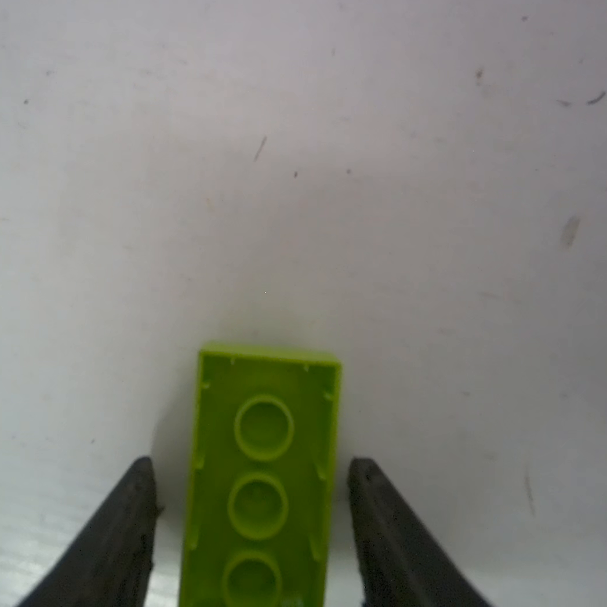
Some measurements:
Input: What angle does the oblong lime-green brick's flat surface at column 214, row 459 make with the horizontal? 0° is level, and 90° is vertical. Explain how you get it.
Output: Normal (right, down, forward): (0.17, 0.09, -0.98)
Up: (0.16, 0.10, -0.98)
Result: 1°
